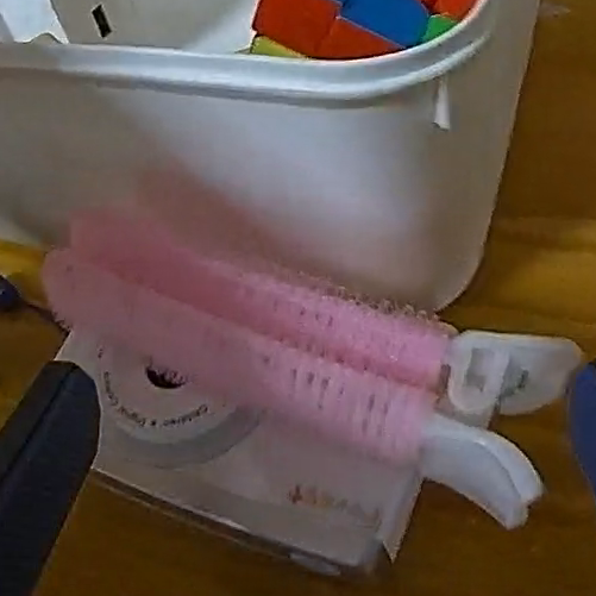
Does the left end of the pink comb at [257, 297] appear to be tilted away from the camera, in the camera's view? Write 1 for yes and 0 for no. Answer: 1
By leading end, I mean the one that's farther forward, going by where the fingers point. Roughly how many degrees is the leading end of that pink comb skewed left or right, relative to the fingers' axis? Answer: Left by 68°.
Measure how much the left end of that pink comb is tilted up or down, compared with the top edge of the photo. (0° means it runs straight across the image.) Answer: Up by 21°.
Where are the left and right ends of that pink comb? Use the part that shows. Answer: [72, 220] and [446, 367]
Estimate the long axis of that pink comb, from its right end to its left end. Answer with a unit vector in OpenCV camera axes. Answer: [-0.89, -0.34, 0.31]
